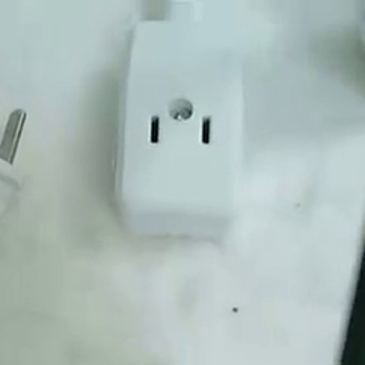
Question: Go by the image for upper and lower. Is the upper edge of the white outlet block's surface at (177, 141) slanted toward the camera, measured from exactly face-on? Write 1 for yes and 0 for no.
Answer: 0

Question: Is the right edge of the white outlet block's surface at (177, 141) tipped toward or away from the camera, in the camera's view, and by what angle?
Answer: 1° toward

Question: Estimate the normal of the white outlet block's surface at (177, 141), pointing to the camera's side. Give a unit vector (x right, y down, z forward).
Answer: x=-0.01, y=-0.40, z=-0.92

